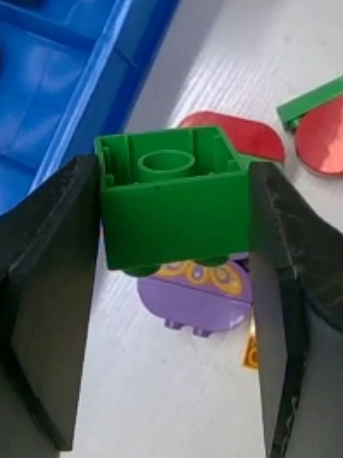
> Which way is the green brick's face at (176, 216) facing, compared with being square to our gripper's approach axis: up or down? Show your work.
Normal (right, down, forward): x=0.14, y=0.48, z=-0.87
Fingers: x=0.03, y=-0.88, z=0.48
Result: Up.
